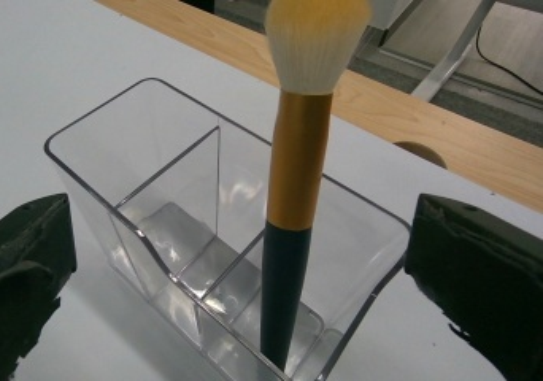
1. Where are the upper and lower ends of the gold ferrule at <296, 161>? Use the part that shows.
<304, 92> and <289, 228>
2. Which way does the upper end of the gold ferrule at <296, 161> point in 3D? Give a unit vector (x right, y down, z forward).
[0.08, -0.92, -0.38]
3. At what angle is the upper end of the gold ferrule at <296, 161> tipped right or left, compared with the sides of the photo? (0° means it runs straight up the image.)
7 degrees right
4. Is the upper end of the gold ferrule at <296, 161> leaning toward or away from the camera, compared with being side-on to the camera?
toward the camera
